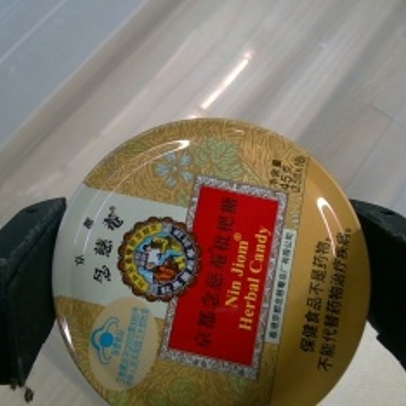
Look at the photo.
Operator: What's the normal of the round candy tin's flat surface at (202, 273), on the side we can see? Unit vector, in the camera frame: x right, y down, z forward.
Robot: x=0.05, y=-0.08, z=-1.00
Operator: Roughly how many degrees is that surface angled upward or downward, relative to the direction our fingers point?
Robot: up by 23 degrees
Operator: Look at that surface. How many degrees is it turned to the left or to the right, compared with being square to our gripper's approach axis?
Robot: left by 2 degrees
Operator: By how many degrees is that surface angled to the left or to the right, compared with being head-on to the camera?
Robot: right by 3 degrees
